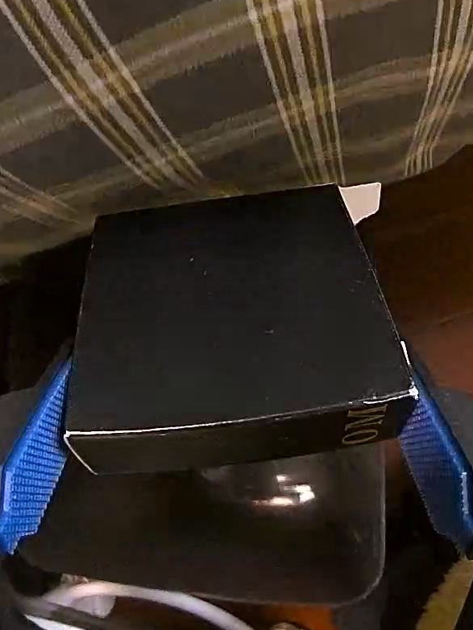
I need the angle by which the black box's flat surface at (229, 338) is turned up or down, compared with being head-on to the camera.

36° up

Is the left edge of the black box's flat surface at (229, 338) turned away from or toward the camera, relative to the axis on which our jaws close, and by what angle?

7° away

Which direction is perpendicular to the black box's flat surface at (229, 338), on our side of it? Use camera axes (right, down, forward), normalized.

[-0.11, -0.62, -0.78]

